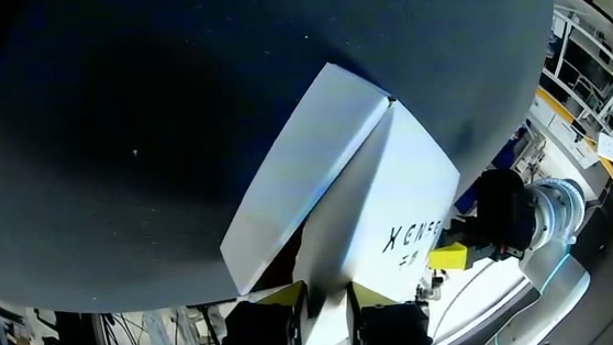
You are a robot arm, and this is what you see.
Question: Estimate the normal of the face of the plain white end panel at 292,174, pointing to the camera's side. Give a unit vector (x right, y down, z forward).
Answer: (-0.63, -0.08, -0.77)

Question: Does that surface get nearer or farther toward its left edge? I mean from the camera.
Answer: Farther

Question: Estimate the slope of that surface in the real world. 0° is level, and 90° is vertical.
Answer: 84°

